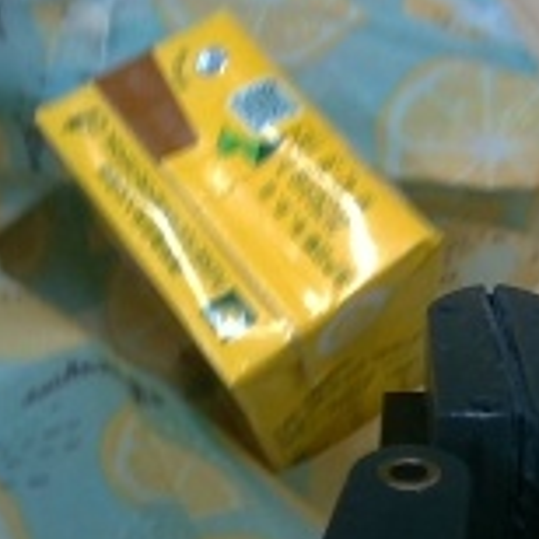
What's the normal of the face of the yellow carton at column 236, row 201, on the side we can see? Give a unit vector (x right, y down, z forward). [-0.15, -0.44, -0.88]
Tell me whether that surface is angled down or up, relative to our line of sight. up
